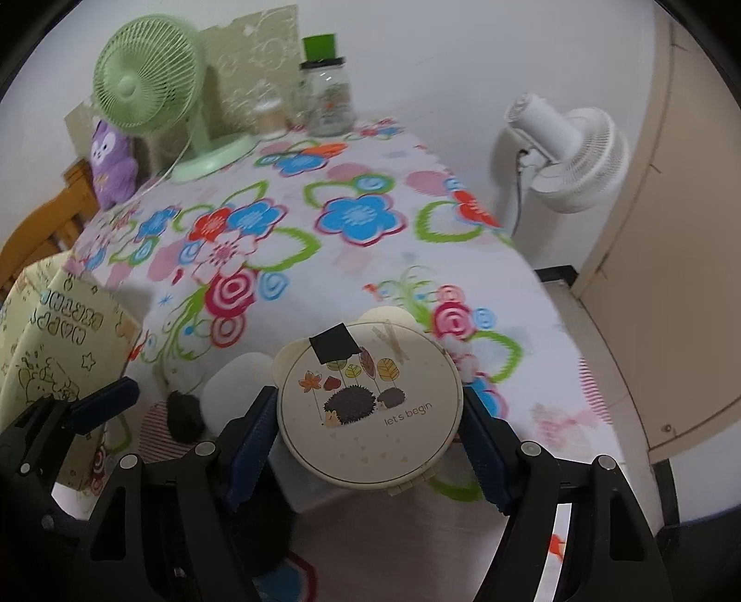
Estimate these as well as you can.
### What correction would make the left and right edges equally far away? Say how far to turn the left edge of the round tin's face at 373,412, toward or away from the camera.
Turn it 7 degrees toward the camera.

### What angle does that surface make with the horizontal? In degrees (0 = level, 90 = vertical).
6 degrees.

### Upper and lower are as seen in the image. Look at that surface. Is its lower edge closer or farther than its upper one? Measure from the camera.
Closer.

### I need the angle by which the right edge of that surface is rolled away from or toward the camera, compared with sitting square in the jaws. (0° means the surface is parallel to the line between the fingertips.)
8 degrees toward the camera.

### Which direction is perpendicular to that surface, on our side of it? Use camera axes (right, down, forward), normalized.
(-0.13, -0.67, -0.73)

